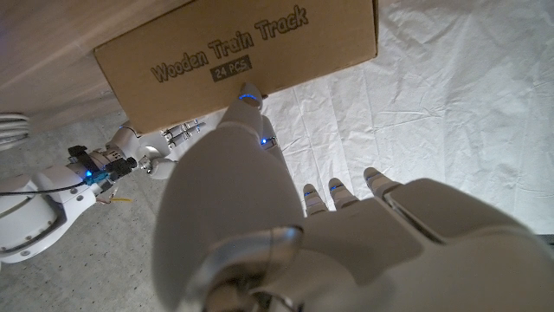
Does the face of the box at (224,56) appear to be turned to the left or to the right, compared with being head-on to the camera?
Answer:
left
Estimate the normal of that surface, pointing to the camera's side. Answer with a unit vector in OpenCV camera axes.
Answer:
x=-0.09, y=0.39, z=-0.91
